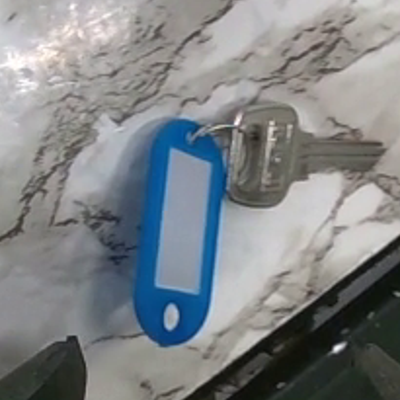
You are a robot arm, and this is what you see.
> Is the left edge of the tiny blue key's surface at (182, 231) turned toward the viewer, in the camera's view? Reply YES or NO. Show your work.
Normal (right, down, forward): [0.69, -0.09, -0.72]
Result: YES
